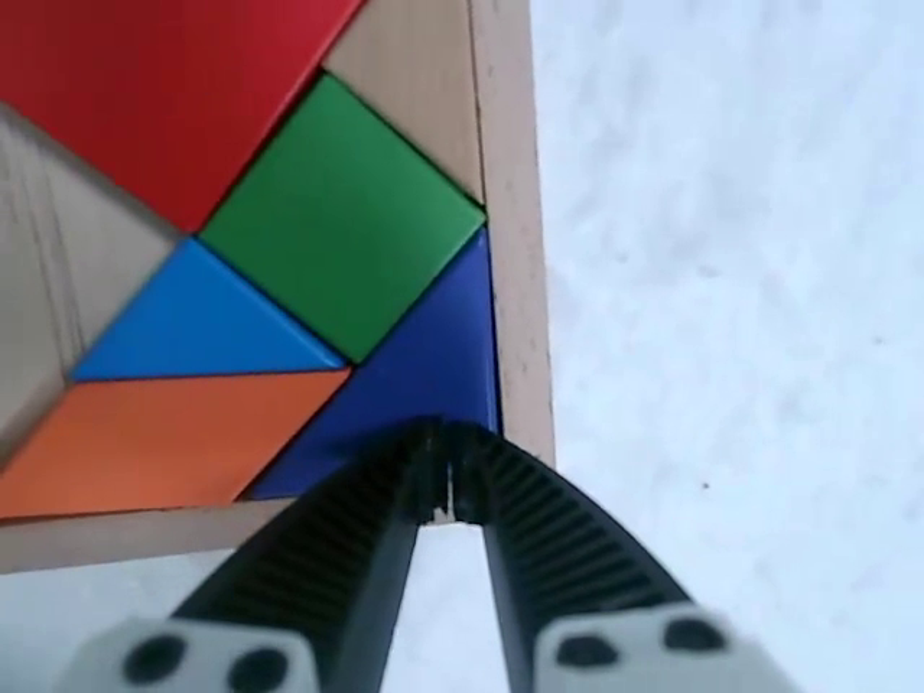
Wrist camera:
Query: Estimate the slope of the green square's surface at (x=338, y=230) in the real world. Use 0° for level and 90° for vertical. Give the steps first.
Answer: Normal (right, down, forward): x=0.06, y=0.28, z=-0.96
Up: x=0.04, y=0.23, z=-0.97
Result: 4°
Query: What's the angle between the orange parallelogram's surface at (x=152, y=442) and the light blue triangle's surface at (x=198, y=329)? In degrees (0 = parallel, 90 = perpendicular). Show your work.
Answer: Normal (right, down, forward): x=0.09, y=0.32, z=-0.94
Other normal: x=0.06, y=0.31, z=-0.95
Result: 2°
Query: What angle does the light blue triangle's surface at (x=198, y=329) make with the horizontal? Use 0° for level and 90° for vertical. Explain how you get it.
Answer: Normal (right, down, forward): x=0.06, y=0.31, z=-0.95
Up: x=0.04, y=0.23, z=-0.97
Result: 5°
